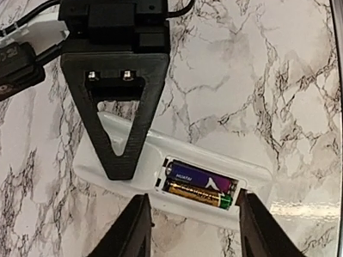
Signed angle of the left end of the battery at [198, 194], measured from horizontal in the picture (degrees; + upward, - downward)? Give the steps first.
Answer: Ends: left [165, 184]; right [231, 202]
Result: 15
